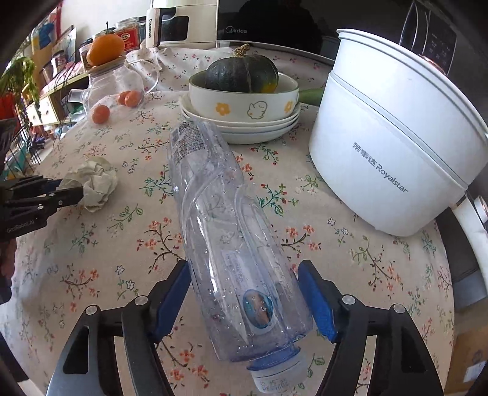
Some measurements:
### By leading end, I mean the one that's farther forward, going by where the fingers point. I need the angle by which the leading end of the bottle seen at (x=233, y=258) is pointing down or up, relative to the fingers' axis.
44° up

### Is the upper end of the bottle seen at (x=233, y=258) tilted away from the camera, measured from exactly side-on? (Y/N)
Y

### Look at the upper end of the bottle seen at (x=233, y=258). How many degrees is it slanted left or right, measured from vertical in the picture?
21° left

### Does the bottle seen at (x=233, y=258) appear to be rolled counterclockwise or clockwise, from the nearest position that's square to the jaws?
Counterclockwise

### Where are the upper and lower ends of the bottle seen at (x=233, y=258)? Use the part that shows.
(x=187, y=120) and (x=289, y=389)

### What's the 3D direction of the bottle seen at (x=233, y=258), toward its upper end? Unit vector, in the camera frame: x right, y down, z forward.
[-0.35, -0.75, 0.56]

